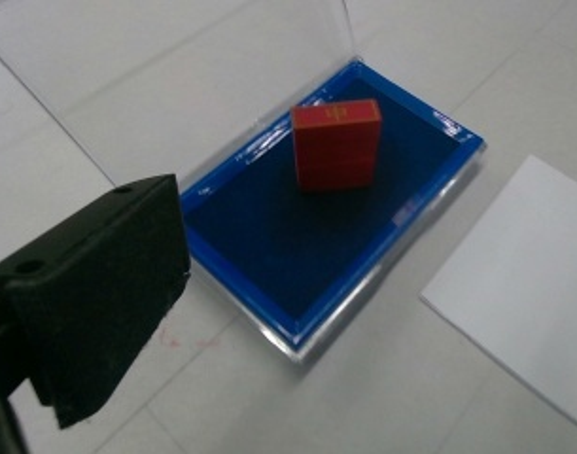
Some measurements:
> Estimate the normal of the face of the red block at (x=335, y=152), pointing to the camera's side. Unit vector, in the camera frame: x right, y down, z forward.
[0.04, 0.85, -0.53]
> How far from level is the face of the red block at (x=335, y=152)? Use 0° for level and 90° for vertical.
87 deg
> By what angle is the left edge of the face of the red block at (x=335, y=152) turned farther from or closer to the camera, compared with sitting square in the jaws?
7 deg closer
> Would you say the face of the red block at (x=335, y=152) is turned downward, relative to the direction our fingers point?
yes
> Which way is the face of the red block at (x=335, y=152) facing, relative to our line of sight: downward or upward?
down
